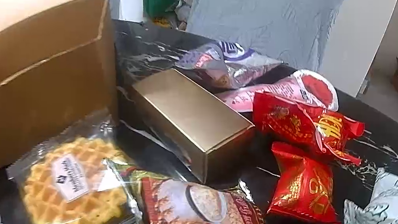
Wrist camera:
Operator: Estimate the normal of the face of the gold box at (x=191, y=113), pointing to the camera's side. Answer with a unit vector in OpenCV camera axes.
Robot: x=0.02, y=-0.78, z=-0.63
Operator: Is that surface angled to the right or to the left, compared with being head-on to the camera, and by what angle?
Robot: 0°
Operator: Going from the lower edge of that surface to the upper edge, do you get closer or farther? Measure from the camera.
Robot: Farther
